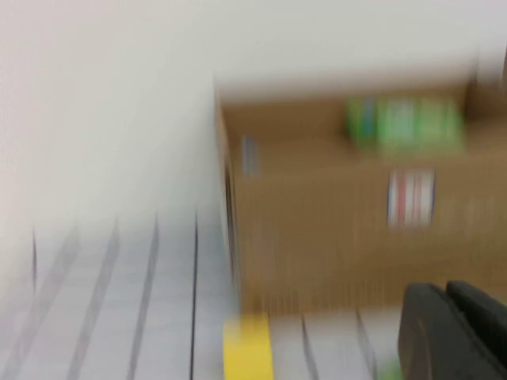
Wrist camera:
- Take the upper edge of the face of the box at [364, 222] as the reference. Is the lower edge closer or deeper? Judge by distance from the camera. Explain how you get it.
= Normal (right, down, forward): (0.14, 0.47, -0.87)
Result: Deeper.
